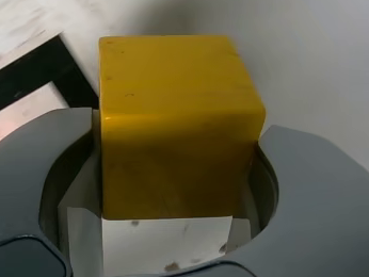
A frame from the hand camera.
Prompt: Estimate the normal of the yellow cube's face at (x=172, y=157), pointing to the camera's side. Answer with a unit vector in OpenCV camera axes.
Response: (0.13, 0.55, -0.83)

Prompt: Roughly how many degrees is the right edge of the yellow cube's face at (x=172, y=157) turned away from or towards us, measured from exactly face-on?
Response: 8 degrees away

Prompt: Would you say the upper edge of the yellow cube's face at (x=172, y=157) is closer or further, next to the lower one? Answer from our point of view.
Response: closer

